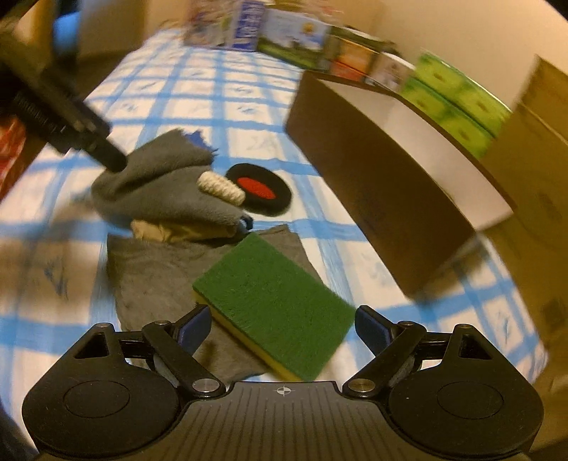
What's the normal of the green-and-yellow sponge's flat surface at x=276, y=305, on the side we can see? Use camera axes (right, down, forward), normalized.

(0.20, -0.59, -0.78)

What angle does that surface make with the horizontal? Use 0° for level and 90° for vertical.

5 deg.

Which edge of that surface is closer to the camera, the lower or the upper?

Lower.

